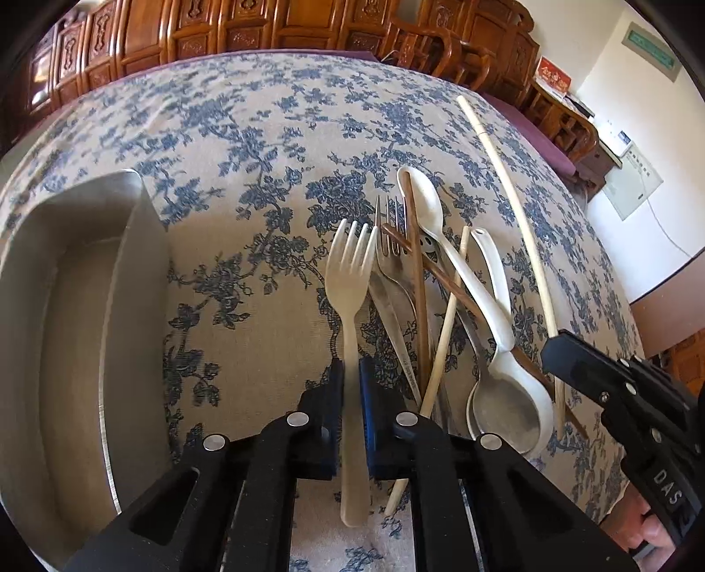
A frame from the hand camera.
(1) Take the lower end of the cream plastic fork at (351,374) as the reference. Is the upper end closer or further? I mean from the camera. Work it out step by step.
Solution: Ends: upper (346,218); lower (357,526)
Axis, lower to upper (right, down, forward): x=-0.04, y=-0.86, z=0.50
Result: Further.
